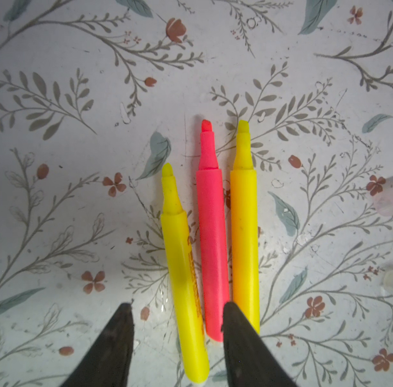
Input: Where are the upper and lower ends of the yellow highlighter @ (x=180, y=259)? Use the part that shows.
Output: (x=165, y=163) and (x=198, y=383)
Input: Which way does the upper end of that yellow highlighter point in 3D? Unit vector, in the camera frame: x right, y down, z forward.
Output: (-0.15, -0.98, -0.10)
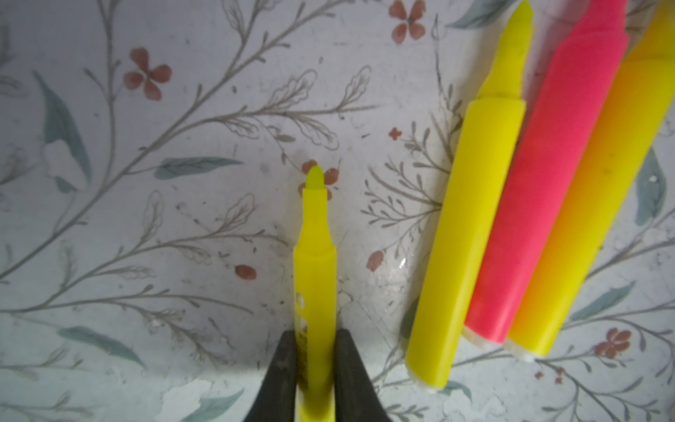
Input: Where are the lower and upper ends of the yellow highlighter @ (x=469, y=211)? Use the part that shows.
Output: (x=422, y=386) and (x=524, y=1)
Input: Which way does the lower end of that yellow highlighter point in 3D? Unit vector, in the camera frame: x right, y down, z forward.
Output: (-0.16, 0.97, 0.20)
